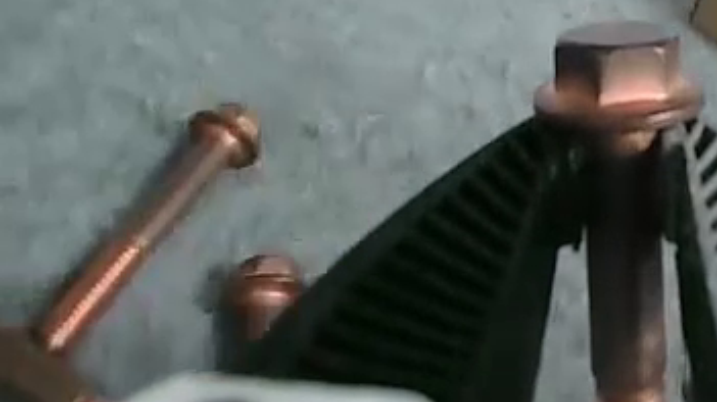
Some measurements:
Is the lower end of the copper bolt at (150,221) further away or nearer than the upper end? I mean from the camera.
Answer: nearer
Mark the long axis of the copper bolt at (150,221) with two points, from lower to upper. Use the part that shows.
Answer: (44,347) and (246,109)
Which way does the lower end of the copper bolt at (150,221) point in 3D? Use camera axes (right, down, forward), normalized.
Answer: [-0.44, 0.72, -0.53]
